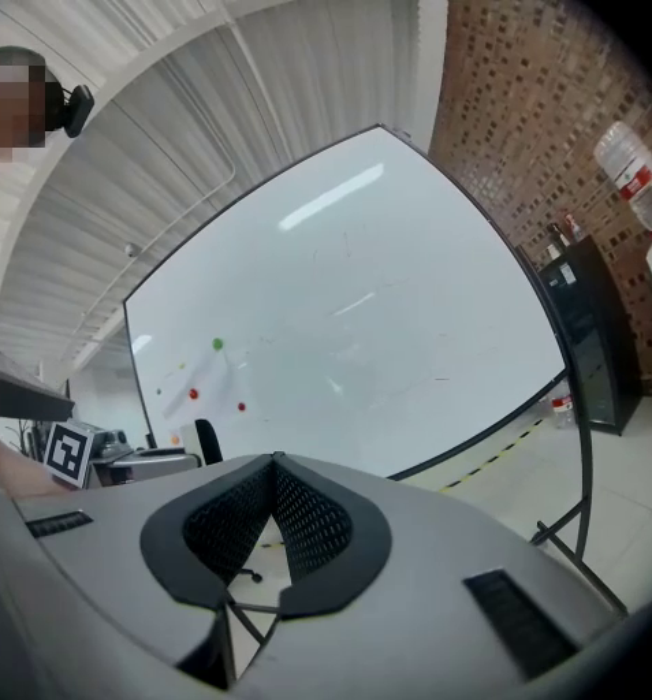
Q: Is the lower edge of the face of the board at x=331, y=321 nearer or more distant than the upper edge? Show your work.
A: Normal (right, down, forward): x=-0.14, y=-0.09, z=-0.99
Result: Nearer
